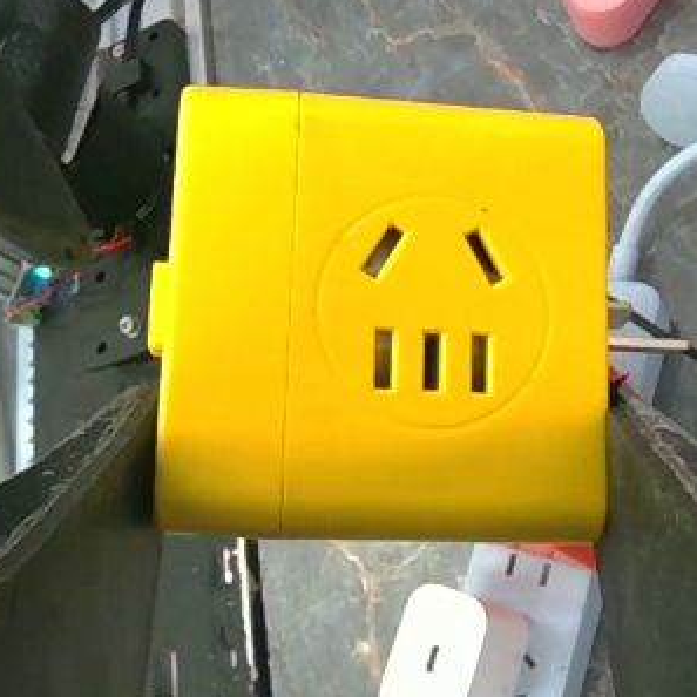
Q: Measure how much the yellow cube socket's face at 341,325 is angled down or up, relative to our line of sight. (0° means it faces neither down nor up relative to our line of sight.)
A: 7 deg up
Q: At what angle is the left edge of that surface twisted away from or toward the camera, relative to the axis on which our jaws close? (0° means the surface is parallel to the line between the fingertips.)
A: 9 deg toward
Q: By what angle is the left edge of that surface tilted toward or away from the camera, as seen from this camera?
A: 6 deg toward
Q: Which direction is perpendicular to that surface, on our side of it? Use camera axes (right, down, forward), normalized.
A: x=0.11, y=-0.11, z=-0.99
